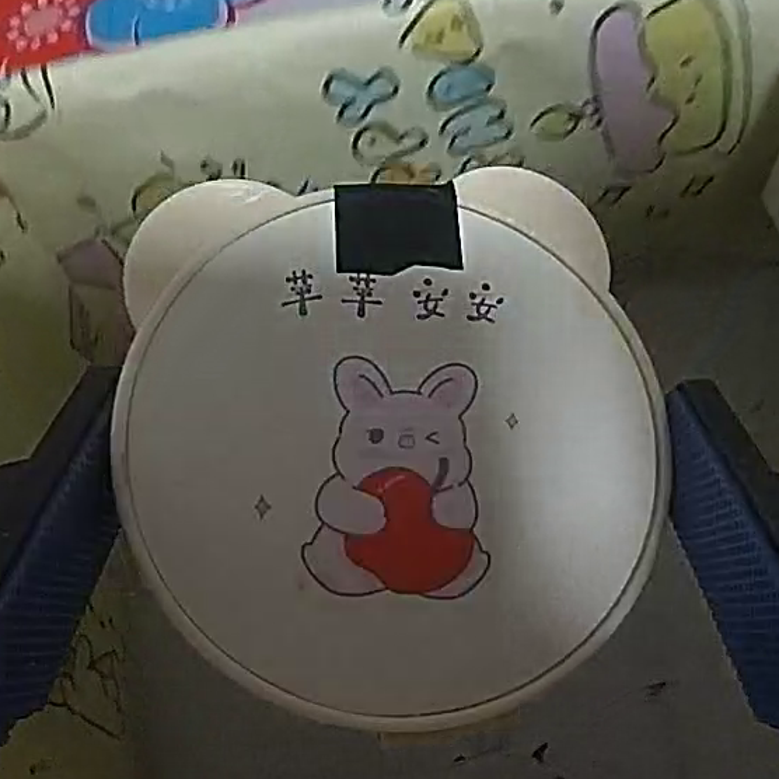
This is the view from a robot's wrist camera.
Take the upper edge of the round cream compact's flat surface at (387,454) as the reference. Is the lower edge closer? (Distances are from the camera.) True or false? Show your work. Normal (right, down, forward): (0.14, -0.25, -0.96)
Result: True.
